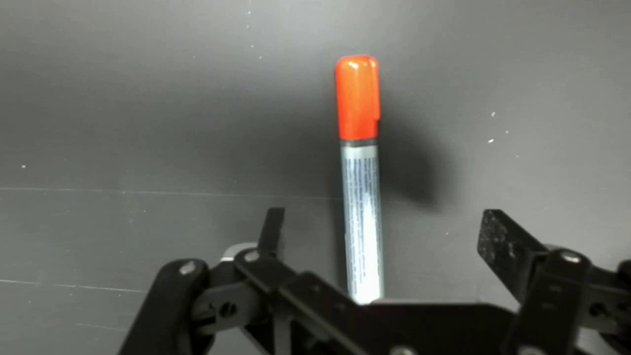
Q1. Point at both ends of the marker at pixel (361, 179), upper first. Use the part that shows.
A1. (356, 55) and (366, 302)

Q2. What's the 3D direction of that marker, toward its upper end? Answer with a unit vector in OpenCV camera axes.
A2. x=-0.08, y=-0.95, z=-0.30

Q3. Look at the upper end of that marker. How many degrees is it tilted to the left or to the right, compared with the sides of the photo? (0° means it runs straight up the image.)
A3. left by 2°

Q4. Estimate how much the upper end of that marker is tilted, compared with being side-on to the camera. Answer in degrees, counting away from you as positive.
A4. -20

